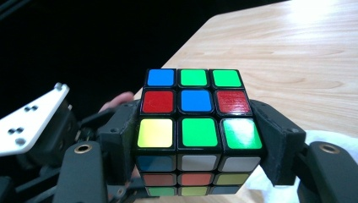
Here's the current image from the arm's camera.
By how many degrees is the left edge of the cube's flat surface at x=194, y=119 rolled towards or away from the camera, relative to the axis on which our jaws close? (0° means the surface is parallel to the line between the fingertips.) 0°
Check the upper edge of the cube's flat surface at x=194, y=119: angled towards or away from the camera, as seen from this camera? away from the camera
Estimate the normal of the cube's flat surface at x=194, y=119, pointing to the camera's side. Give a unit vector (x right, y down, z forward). (0.02, -0.65, -0.76)
